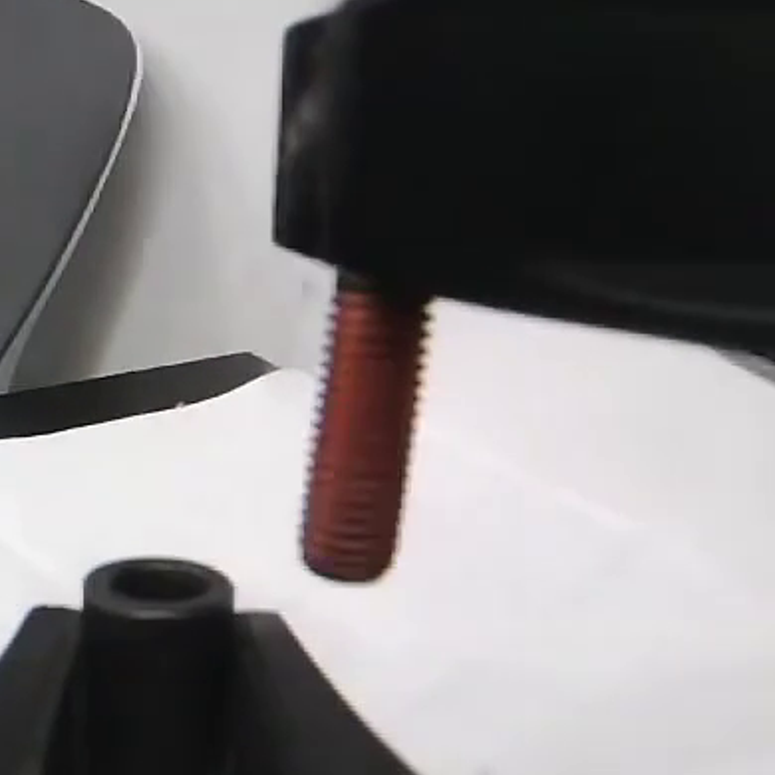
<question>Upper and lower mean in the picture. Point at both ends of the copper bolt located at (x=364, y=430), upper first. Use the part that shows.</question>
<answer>(x=379, y=278) and (x=349, y=581)</answer>
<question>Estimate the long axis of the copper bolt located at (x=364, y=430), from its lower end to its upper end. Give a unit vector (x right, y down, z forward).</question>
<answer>x=0.09, y=-0.96, z=-0.27</answer>
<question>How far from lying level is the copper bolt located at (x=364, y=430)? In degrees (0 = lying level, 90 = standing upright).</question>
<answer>79 degrees.</answer>
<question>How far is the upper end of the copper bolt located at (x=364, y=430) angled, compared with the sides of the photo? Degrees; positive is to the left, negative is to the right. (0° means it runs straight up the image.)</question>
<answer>-6</answer>
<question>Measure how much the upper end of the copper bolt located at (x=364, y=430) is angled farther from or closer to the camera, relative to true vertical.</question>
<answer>3 degrees farther.</answer>
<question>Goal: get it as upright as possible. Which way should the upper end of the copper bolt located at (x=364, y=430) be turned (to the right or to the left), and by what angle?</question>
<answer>Turn it 10 degrees right.</answer>
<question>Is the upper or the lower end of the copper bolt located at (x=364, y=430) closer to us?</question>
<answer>Upper.</answer>
